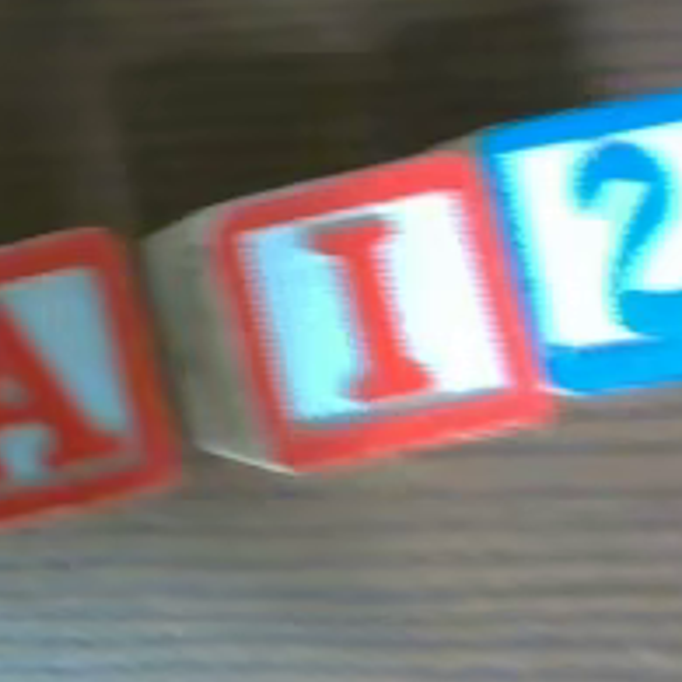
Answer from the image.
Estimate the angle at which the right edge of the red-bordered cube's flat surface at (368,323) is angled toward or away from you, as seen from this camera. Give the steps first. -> Normal (right, down, forward): [0.36, -0.02, -0.93]
Result: Away from me by 22°
